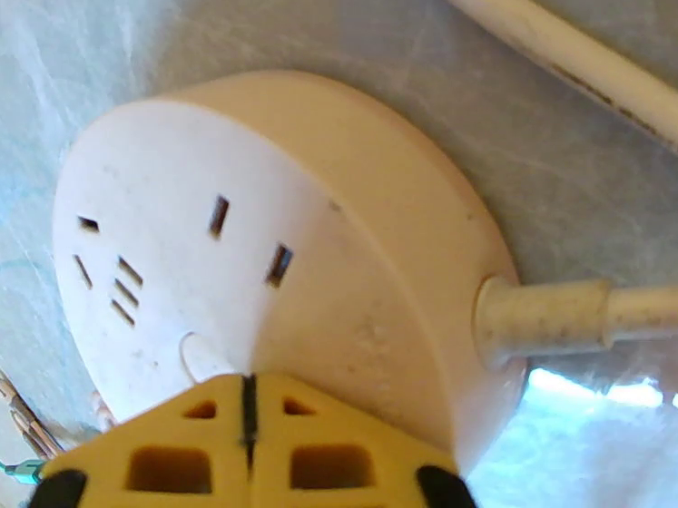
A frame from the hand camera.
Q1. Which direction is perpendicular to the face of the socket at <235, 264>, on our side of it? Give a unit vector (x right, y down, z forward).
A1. x=-0.55, y=0.35, z=-0.75

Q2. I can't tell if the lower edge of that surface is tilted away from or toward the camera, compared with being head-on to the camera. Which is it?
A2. away

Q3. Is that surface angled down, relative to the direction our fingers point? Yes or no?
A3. no

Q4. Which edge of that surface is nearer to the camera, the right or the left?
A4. right

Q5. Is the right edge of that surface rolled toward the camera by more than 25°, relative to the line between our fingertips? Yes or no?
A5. yes

